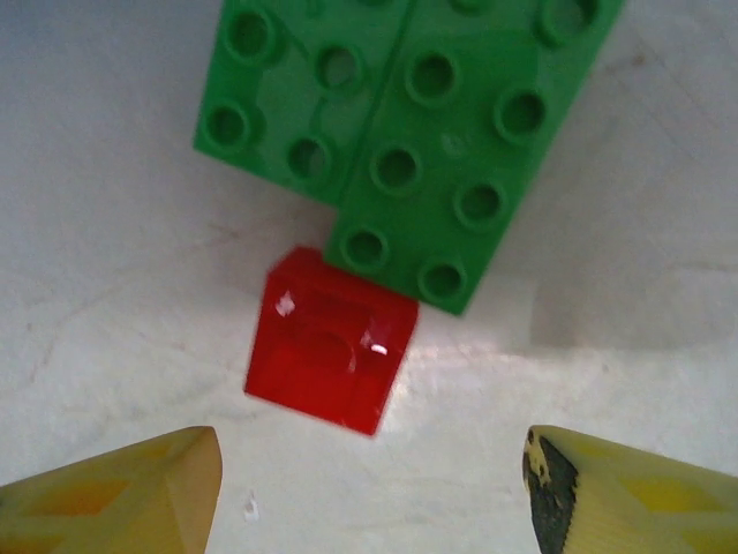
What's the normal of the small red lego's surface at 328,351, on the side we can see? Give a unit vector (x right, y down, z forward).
x=-0.14, y=0.30, z=-0.94
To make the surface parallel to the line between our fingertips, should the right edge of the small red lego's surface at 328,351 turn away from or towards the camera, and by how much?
Turn it away from the camera by 8 degrees.
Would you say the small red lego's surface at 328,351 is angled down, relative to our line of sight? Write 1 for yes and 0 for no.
1
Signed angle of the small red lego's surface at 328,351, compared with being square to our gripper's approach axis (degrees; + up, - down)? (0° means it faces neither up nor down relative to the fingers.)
8
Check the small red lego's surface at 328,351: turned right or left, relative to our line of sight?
Left.
